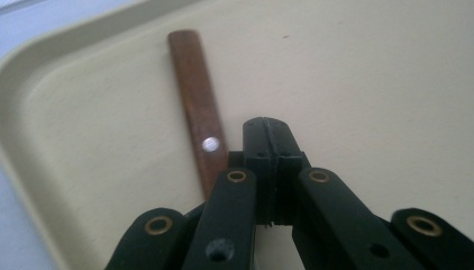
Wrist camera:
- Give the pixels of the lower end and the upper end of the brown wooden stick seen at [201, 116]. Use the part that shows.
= [219, 196] and [182, 30]
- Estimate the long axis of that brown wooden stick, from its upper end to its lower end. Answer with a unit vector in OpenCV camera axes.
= x=0.24, y=0.93, z=-0.26
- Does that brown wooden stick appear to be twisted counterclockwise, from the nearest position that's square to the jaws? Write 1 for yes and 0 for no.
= 1
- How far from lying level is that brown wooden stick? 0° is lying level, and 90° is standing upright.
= 3 degrees.
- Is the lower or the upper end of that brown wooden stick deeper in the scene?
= Upper.
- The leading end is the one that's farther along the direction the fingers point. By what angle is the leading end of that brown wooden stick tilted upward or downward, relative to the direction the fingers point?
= Up by 57 degrees.
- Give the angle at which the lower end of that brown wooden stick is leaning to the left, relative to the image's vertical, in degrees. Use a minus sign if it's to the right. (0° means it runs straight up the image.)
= -13
